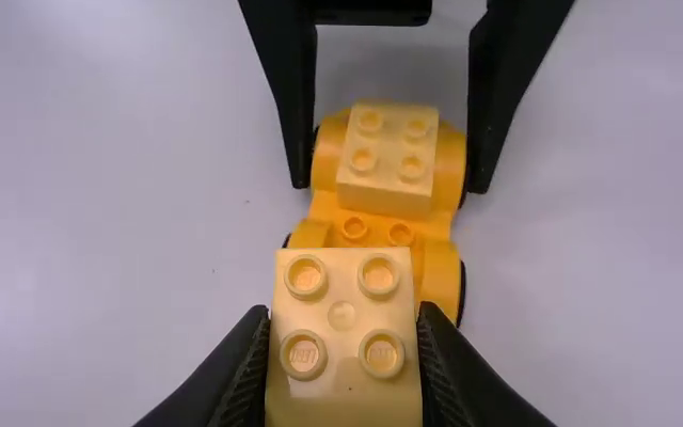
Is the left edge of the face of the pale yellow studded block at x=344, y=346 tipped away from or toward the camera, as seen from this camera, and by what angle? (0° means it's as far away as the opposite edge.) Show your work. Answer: Normal (right, down, forward): x=-0.07, y=-0.42, z=-0.91
Result: away by 4°
